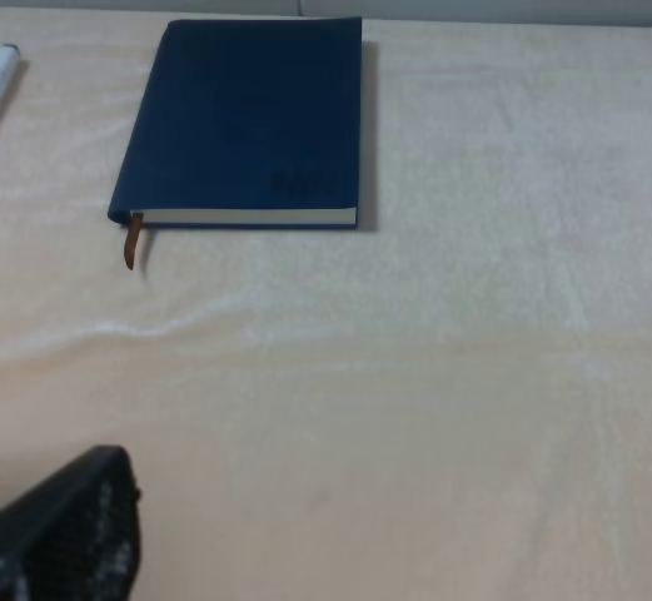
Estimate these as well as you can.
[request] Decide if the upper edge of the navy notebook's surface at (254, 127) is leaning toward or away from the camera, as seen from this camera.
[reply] away from the camera
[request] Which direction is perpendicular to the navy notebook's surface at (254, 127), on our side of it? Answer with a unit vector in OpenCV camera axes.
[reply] x=-0.06, y=-0.62, z=-0.78
